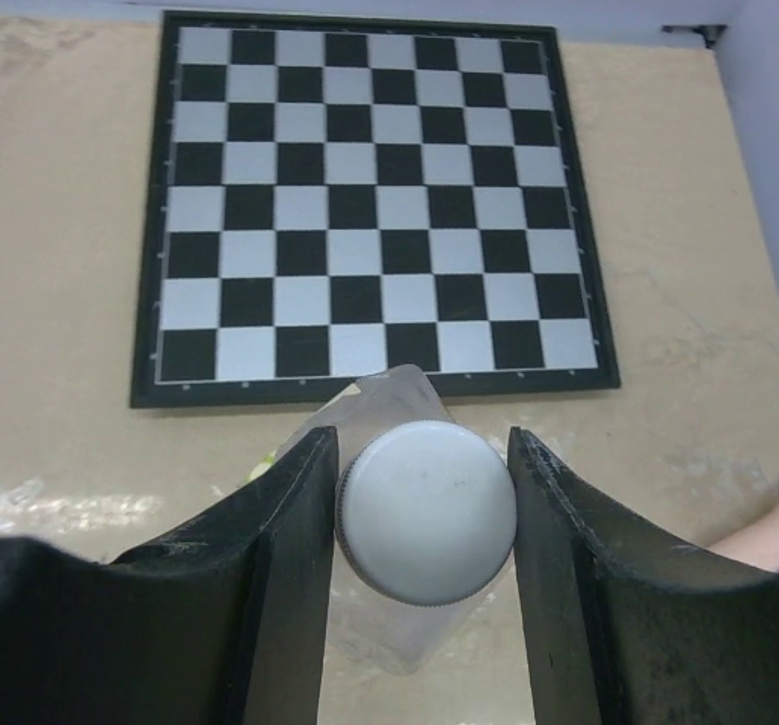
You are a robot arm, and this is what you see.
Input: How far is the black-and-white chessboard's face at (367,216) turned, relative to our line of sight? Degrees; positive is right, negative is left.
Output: 2
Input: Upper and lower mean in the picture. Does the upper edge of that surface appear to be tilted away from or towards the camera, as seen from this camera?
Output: away
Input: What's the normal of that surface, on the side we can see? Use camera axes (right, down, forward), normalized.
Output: [0.05, -0.33, -0.94]
